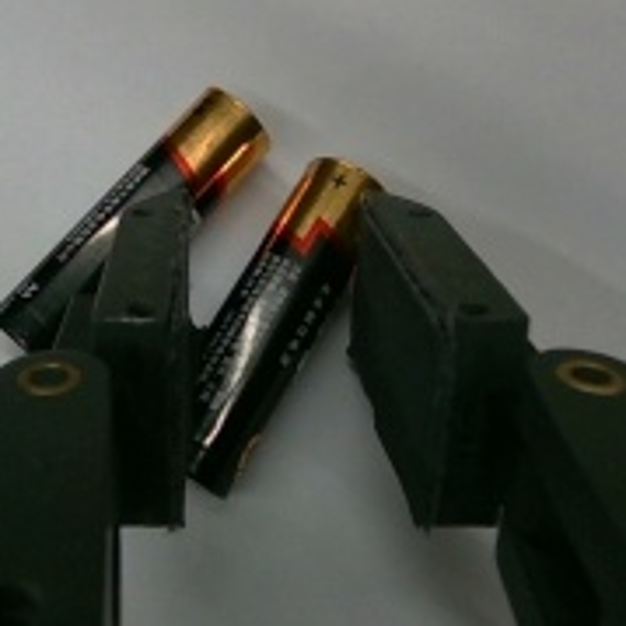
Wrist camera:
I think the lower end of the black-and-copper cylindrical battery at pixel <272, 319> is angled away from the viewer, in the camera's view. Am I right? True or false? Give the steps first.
Ends: lower <195, 483>; upper <346, 161>
Axis, upper to lower (right, down, forward): [-0.40, 0.88, -0.26]
Result: false
